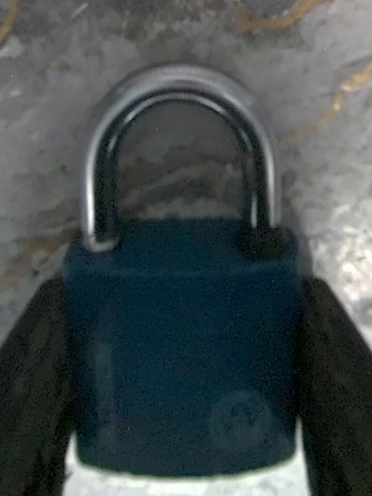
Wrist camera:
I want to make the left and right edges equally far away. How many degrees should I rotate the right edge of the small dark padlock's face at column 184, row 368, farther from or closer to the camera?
turn it 1 degree farther from the camera
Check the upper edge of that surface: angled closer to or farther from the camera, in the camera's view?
closer
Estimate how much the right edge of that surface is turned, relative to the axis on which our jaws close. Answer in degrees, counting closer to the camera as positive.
1
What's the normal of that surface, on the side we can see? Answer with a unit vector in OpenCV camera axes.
[-0.01, 0.50, -0.87]
